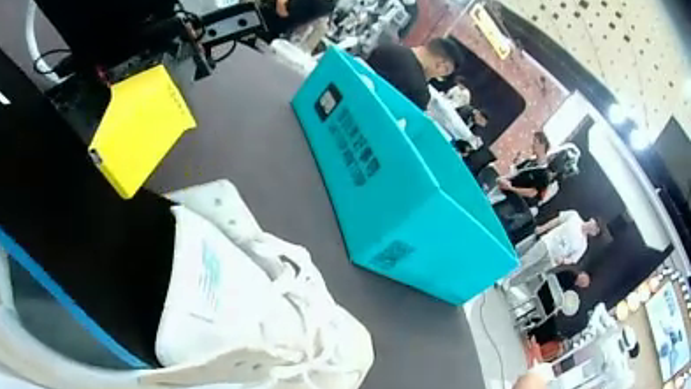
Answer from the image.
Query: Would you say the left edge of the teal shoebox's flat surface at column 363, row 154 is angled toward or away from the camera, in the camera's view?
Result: away
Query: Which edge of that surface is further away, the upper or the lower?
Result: upper
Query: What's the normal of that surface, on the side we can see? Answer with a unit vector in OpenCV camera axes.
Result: x=-0.68, y=-0.34, z=-0.65
